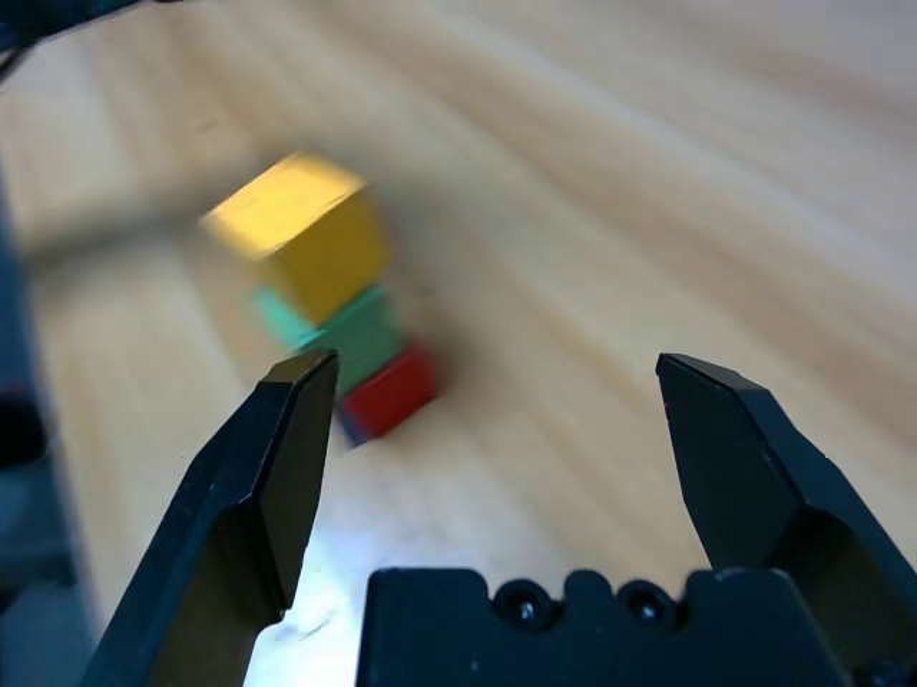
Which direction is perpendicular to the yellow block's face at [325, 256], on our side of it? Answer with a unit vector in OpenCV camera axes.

(0.65, 0.47, -0.59)

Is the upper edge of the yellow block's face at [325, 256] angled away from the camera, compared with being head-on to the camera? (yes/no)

no

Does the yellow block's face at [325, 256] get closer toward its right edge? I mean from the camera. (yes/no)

no

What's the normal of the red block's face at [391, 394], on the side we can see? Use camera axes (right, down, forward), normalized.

(0.63, 0.54, -0.56)

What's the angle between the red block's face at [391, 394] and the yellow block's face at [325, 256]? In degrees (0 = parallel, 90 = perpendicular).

5°

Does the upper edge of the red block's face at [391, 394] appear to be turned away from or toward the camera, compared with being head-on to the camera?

toward the camera

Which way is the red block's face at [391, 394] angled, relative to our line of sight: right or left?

right

